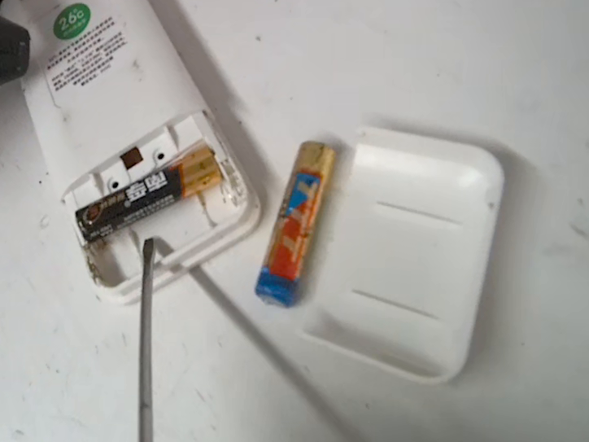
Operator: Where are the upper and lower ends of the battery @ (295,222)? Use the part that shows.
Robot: (319,142) and (272,302)
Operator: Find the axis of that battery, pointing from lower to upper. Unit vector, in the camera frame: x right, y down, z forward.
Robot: (0.29, -0.92, 0.28)
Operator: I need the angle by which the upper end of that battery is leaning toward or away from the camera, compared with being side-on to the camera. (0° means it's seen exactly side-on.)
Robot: 16 deg away.
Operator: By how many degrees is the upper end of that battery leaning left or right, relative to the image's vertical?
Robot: 16 deg right.
